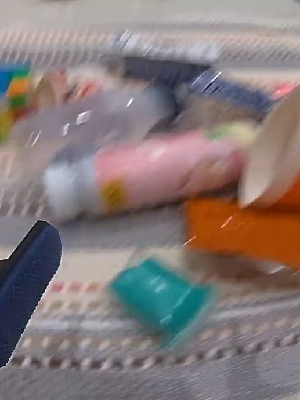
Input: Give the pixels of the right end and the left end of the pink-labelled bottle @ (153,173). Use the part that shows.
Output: (261,147) and (45,198)
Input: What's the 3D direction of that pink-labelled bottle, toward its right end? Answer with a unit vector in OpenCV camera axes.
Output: (0.96, -0.25, 0.13)
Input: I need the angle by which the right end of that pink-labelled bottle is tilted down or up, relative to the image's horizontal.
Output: Up by 13°.
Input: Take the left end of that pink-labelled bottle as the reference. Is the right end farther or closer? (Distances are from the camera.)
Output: Farther.
